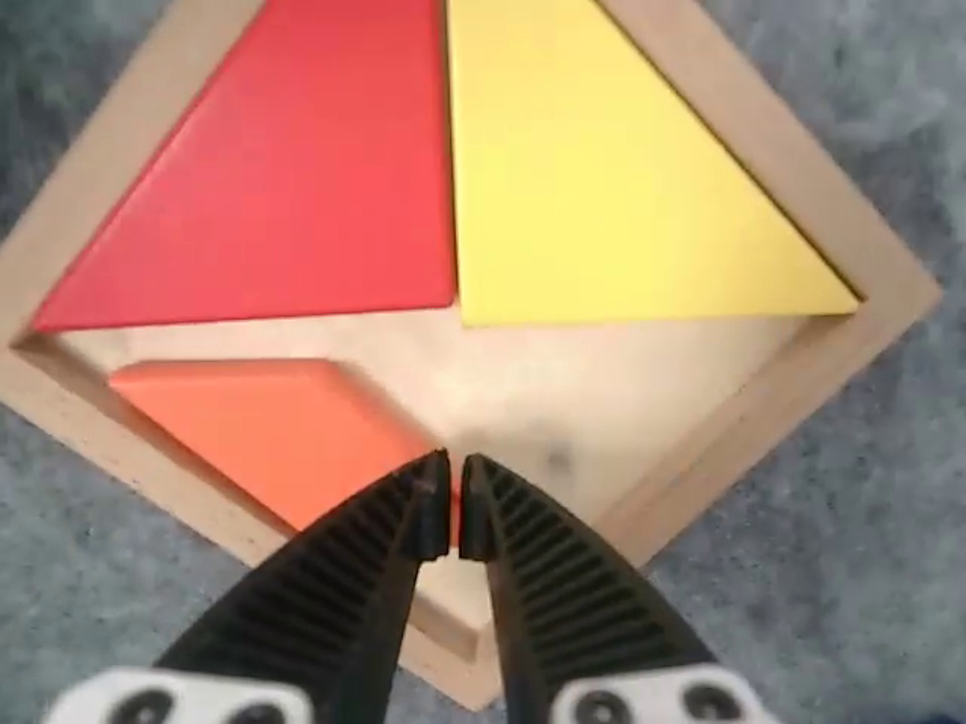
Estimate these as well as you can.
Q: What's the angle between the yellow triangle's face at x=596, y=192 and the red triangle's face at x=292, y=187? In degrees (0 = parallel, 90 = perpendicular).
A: 1 degree
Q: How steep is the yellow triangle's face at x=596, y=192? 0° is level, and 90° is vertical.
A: 1 degree
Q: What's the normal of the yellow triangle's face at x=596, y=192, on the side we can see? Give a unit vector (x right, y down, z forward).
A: x=0.06, y=0.34, z=-0.94
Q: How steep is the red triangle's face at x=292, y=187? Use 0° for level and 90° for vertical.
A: 1 degree
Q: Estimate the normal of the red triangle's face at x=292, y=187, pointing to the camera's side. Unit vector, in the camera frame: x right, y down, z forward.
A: x=0.05, y=0.32, z=-0.94
